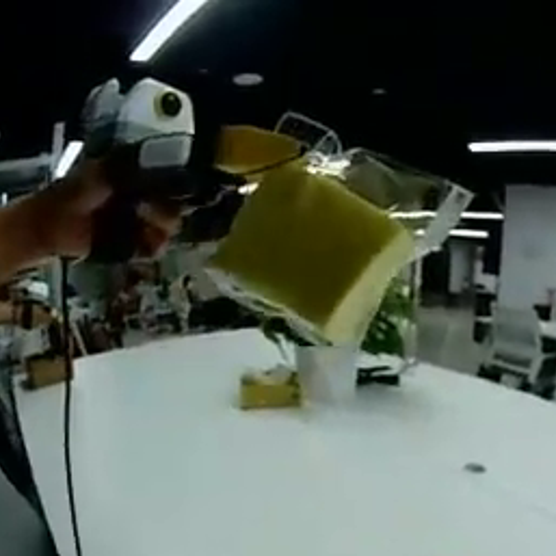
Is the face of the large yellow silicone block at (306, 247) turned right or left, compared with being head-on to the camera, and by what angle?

left by 22°

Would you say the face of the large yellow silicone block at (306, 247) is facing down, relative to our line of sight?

no

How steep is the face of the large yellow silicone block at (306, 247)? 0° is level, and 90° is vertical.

75°

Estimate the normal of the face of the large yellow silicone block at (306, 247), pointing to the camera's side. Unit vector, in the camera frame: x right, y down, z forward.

x=-0.42, y=-0.23, z=-0.88

